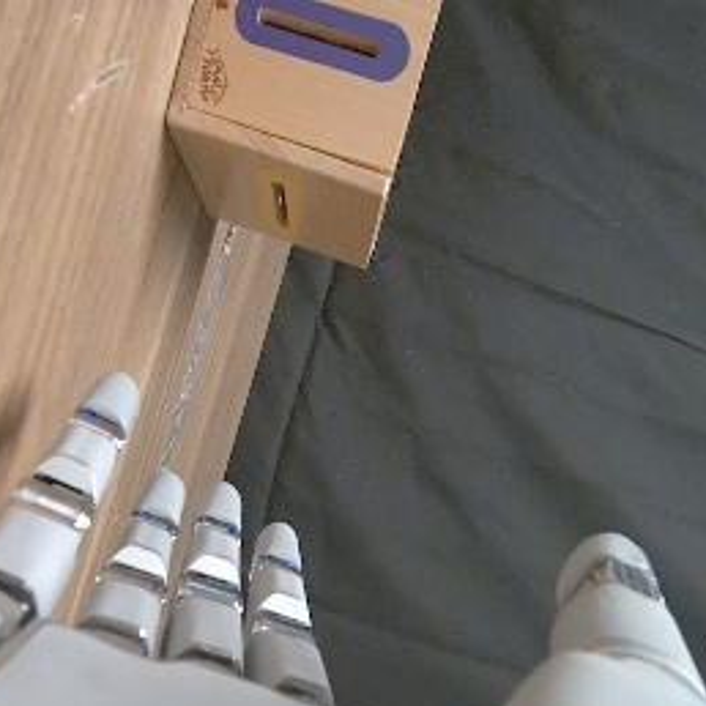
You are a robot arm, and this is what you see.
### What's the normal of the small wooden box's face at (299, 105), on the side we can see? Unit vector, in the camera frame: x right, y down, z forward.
[0.08, -0.13, -0.99]

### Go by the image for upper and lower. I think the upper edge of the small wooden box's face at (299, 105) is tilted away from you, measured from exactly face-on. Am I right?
yes

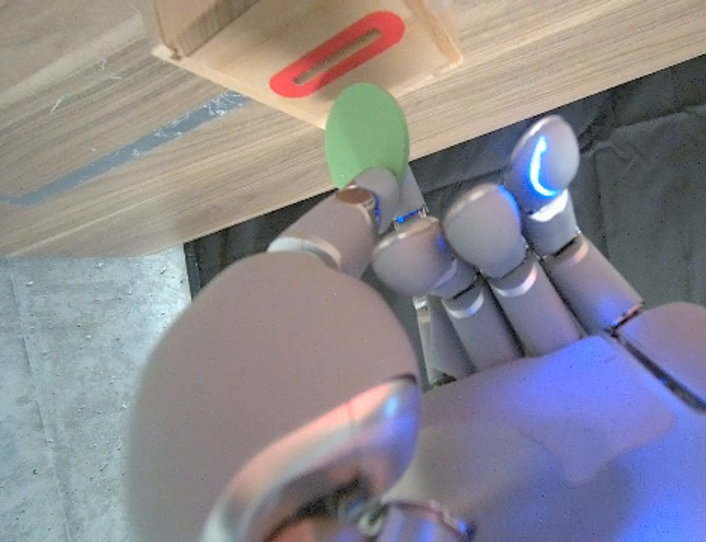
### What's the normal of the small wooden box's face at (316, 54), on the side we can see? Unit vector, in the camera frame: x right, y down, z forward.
[0.24, 0.97, -0.10]

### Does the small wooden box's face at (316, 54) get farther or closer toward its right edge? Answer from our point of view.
farther

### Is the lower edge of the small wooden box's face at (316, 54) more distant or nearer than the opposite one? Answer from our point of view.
more distant

